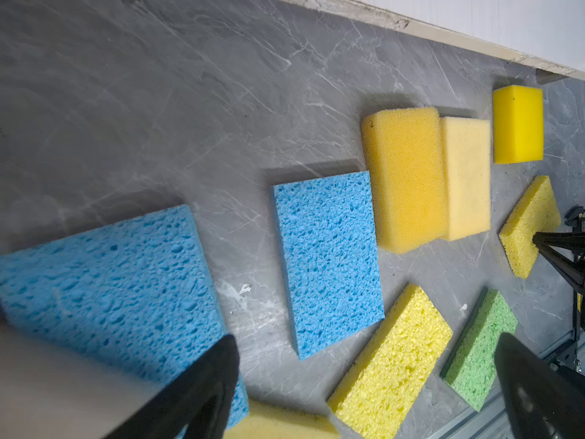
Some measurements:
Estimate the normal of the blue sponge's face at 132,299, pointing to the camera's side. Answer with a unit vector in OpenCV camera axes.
[0.15, -0.02, -0.99]
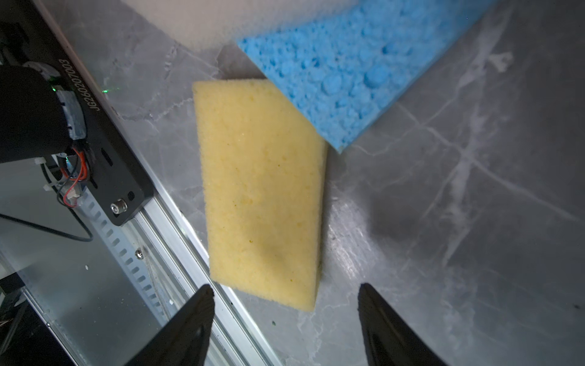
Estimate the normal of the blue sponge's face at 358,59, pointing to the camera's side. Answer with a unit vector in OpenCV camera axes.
[-0.28, 0.16, -0.95]
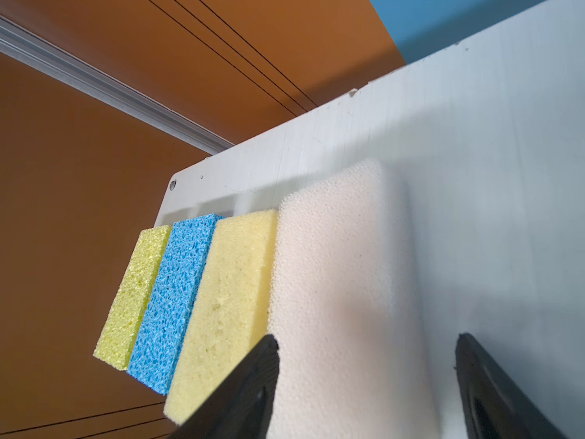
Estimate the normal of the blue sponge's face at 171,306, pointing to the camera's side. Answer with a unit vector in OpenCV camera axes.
[-0.74, -0.28, -0.61]
